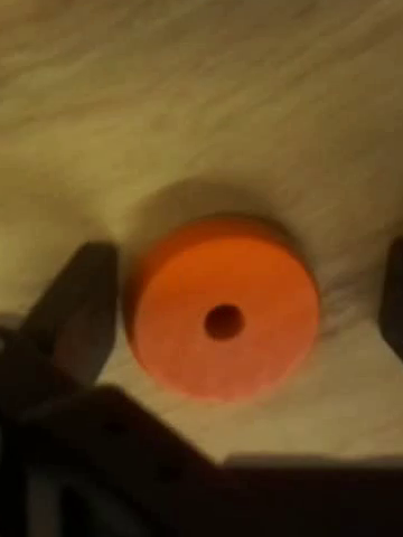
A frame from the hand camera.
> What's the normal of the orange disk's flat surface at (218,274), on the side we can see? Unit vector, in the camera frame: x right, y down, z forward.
[0.18, 0.44, -0.88]
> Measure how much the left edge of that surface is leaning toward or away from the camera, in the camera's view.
toward the camera by 13 deg
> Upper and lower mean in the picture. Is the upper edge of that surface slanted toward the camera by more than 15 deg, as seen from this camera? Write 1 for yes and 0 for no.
1
